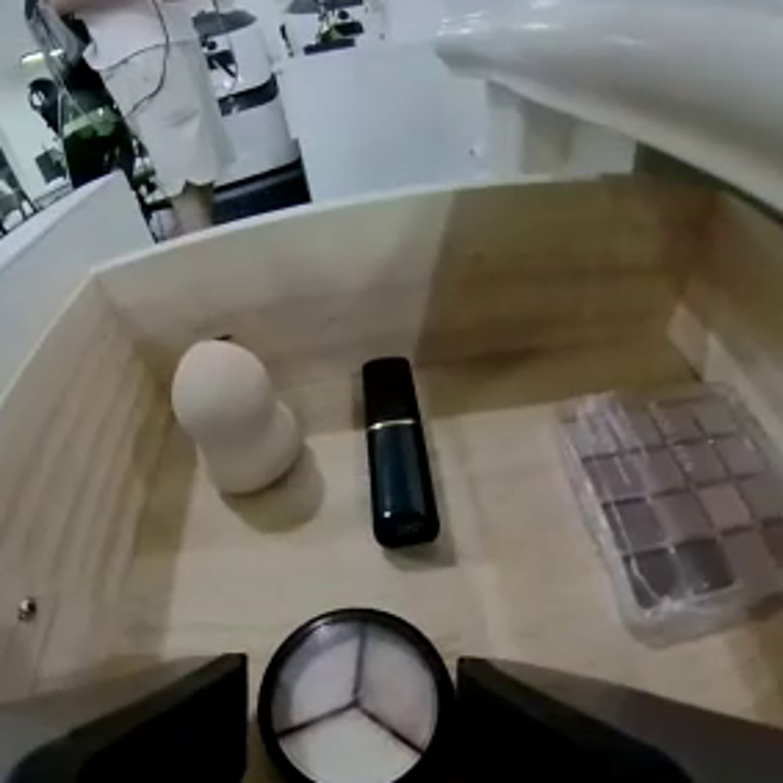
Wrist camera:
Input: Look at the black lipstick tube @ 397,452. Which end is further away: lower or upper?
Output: The upper end.
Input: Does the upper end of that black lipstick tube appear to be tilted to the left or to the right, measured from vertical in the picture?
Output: Left.
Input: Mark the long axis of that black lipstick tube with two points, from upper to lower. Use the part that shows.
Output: 382,357 and 410,547
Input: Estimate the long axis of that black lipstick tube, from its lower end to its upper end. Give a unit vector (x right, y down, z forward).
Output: (-0.12, -0.73, 0.67)
